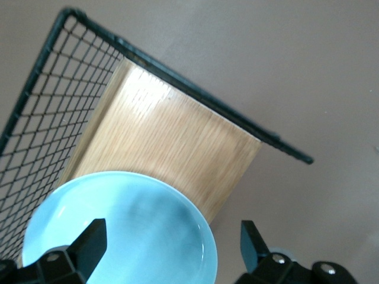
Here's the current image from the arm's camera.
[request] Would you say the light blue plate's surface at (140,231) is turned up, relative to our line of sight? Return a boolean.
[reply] false
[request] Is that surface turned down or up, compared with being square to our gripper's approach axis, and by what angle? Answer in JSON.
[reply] {"direction": "down", "degrees": 2}
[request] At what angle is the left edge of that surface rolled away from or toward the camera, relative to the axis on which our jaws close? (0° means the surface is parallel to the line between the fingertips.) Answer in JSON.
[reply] {"direction": "none", "degrees": 0}
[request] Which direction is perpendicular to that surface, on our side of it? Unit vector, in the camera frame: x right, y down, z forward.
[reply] [0.00, 0.15, -0.99]
